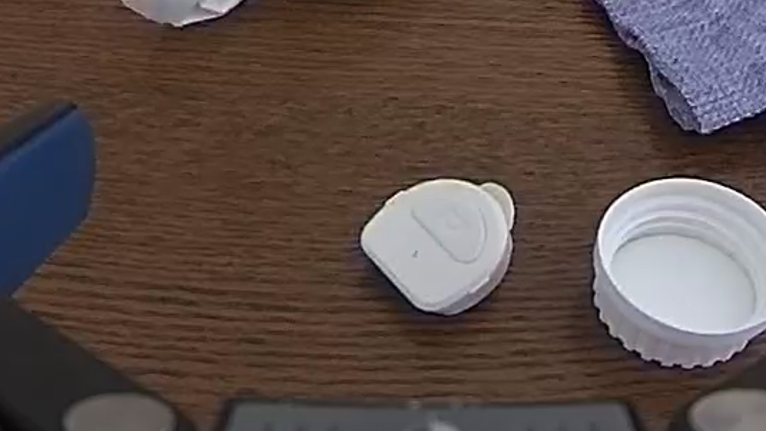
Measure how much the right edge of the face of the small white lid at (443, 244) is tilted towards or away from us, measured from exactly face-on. Towards us by 8°.
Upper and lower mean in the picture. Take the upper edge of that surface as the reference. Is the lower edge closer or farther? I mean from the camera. Closer.
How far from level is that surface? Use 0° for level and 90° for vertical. 20°.
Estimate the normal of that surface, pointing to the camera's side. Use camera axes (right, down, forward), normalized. x=-0.17, y=-0.44, z=-0.88
